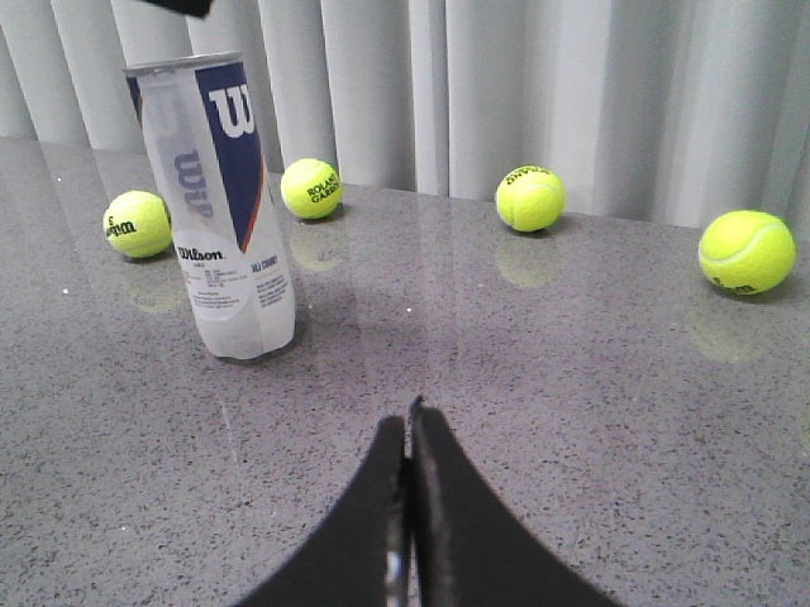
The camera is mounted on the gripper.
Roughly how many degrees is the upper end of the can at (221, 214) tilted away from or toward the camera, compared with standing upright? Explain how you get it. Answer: Ends: upper (184, 57); lower (255, 357)
Axis, lower to upper (right, down, forward): x=-0.04, y=-0.80, z=-0.60
Up: x=-0.05, y=-0.87, z=-0.49
Result: toward by 7 deg
